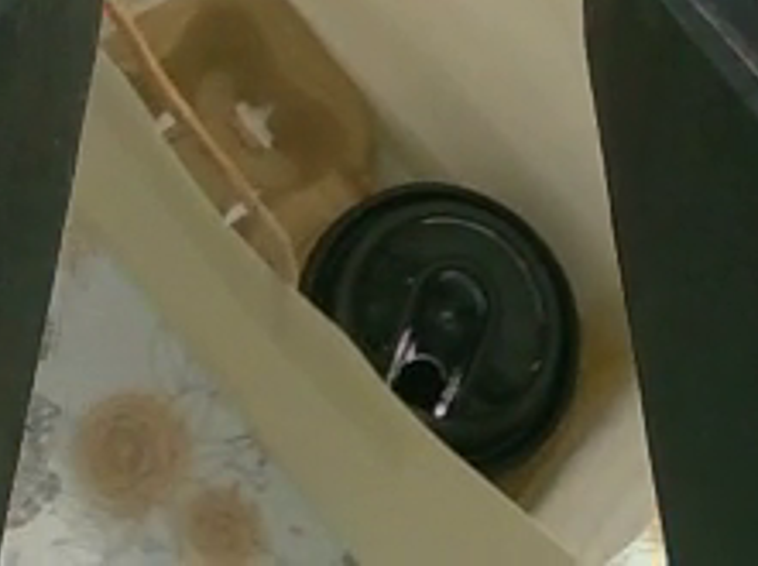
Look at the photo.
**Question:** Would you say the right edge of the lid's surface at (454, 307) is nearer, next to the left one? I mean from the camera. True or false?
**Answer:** False.

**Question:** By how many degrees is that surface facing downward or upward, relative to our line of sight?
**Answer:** Up by 14 degrees.

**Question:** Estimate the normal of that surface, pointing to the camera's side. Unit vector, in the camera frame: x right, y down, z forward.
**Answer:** [0.18, -0.24, -0.95]

